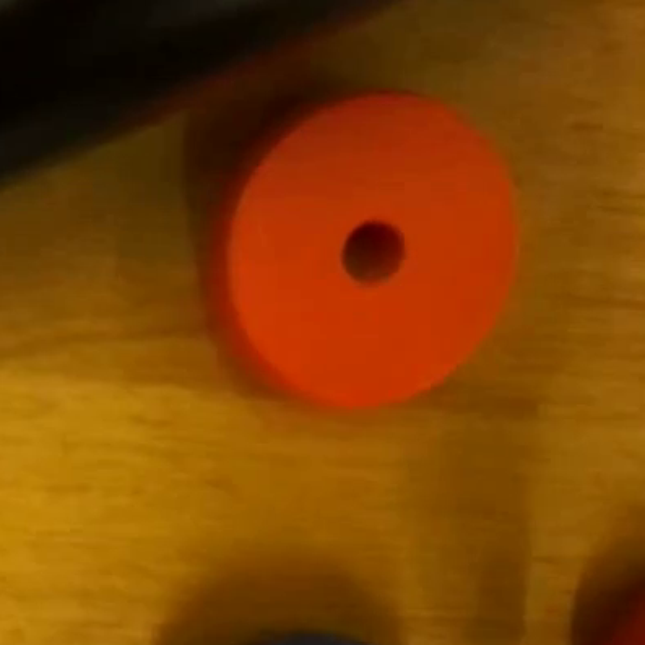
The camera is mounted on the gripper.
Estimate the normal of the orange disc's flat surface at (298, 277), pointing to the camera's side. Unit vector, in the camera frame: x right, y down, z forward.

[0.35, 0.05, -0.94]

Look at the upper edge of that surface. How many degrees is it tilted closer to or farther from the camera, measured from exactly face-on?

1 degree closer

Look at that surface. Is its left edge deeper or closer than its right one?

closer

